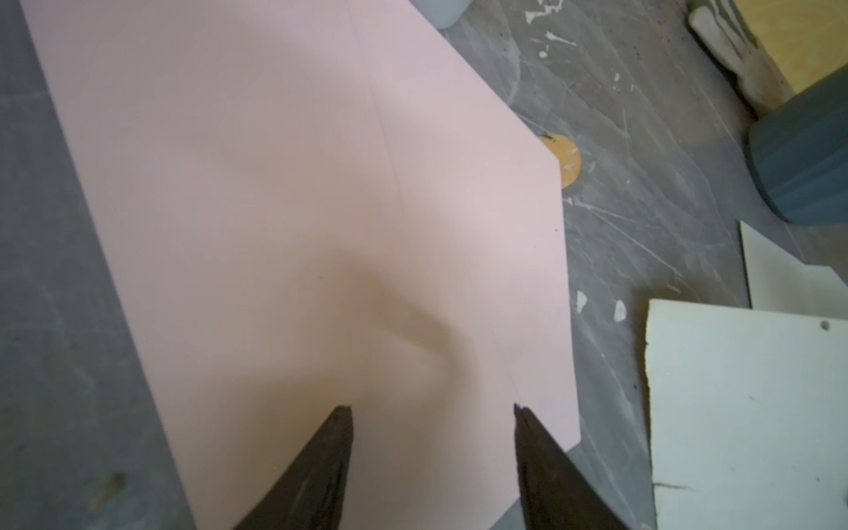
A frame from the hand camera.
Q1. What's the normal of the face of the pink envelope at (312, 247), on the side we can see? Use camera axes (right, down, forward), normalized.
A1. (0.40, -0.20, -0.89)

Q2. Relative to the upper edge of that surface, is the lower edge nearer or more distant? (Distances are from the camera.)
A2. Nearer

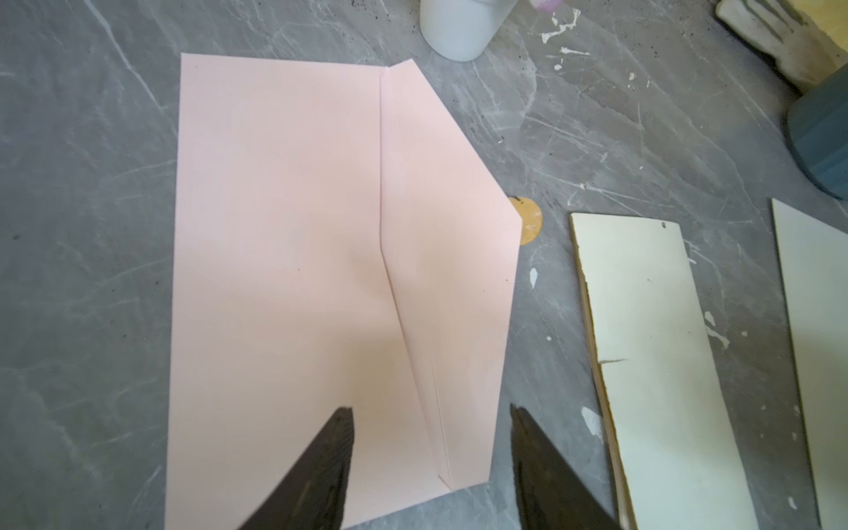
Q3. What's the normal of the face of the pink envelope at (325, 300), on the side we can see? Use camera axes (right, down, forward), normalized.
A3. (0.24, -0.24, -0.94)

